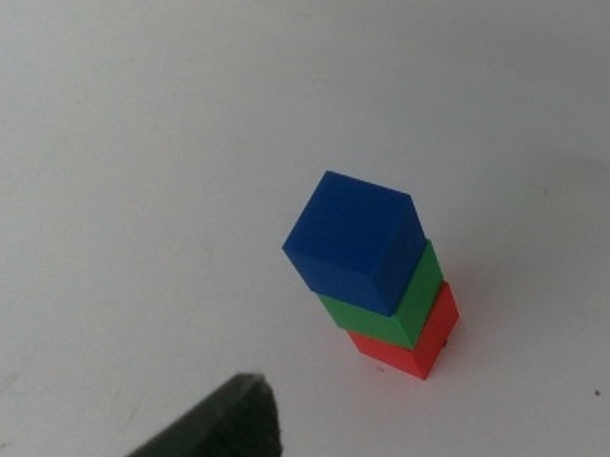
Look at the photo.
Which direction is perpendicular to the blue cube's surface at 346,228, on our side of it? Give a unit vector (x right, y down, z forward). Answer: (-0.27, -0.40, -0.87)
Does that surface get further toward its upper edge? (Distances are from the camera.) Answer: yes
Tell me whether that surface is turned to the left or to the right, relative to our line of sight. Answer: left
